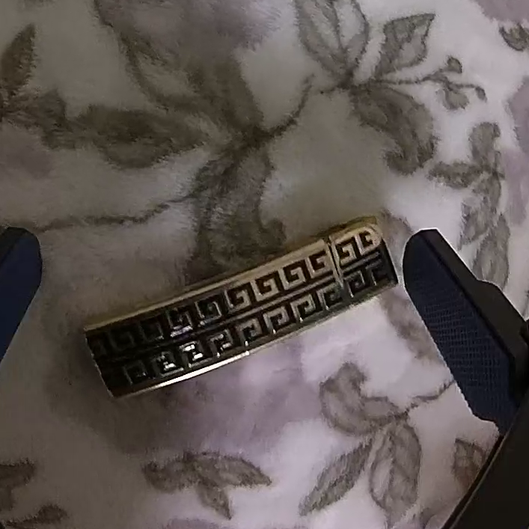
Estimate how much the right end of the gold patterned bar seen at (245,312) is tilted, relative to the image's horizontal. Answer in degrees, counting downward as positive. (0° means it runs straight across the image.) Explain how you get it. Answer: Ends: right (388,243); left (96,366)
Result: -23
